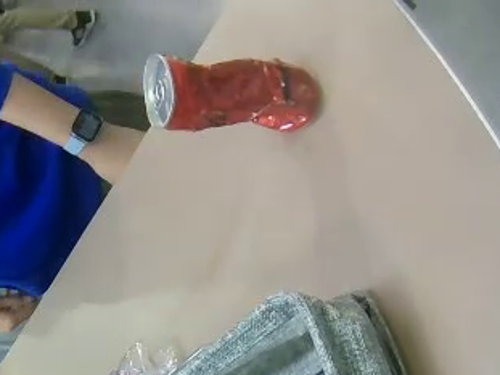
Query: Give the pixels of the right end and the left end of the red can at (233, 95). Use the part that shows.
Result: (322, 100) and (143, 96)
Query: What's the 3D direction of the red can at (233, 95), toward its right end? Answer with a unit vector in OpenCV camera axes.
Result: x=0.81, y=-0.07, z=0.58
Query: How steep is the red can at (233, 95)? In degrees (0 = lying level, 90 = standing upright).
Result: 77°
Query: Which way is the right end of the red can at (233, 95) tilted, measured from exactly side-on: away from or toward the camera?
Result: away
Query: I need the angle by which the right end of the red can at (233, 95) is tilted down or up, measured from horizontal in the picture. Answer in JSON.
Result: {"direction": "down", "degrees": 1}
